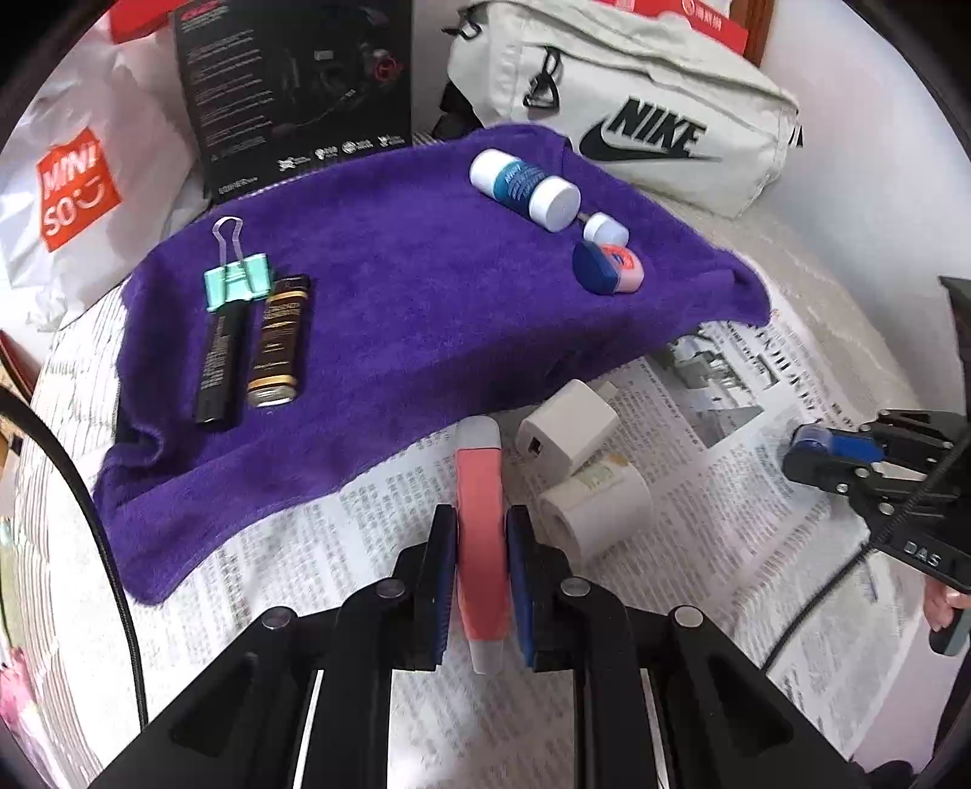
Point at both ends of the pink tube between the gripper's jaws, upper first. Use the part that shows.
(478, 416) and (486, 673)
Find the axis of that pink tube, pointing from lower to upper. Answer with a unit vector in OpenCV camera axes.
(-0.03, -0.87, 0.49)
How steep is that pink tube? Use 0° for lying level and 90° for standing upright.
5°
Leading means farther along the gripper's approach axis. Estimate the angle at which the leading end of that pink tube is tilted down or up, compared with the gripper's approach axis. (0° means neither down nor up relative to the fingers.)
50° up
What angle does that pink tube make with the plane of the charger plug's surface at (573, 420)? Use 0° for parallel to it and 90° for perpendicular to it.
4°
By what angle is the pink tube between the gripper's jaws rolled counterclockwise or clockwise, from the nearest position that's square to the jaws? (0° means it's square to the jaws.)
2° counterclockwise
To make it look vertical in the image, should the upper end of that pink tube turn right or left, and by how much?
turn it 2° right
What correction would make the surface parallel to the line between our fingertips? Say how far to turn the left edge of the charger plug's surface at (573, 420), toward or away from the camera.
turn it 1° away from the camera
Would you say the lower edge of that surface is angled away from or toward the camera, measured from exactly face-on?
toward the camera
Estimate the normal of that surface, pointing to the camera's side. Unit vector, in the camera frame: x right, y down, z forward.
(0.05, -0.55, -0.84)
